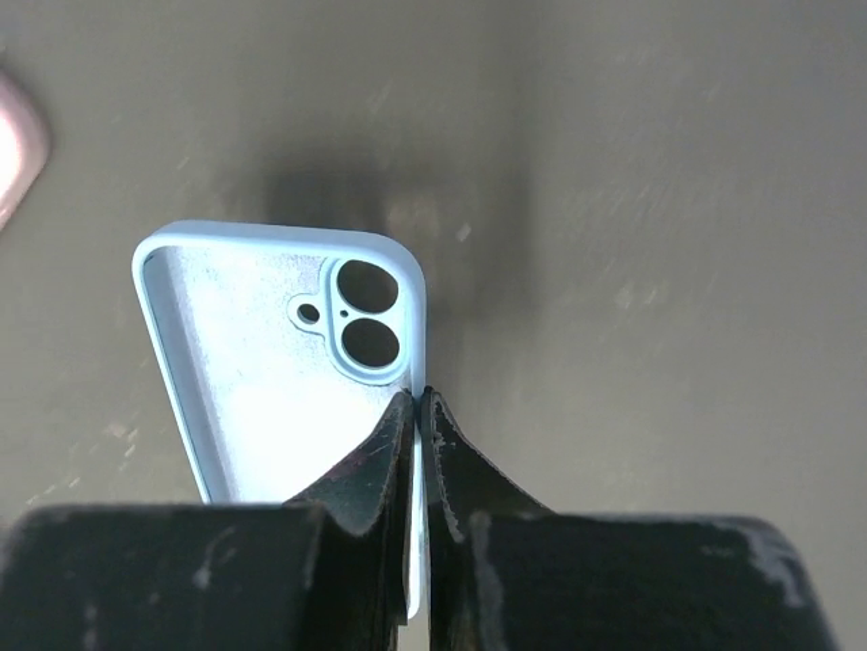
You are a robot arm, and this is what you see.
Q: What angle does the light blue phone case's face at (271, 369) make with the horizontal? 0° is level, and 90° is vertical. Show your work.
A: Normal (right, down, forward): [-0.15, 0.53, -0.84]
Up: [-0.17, 0.46, -0.87]
Result: 4°
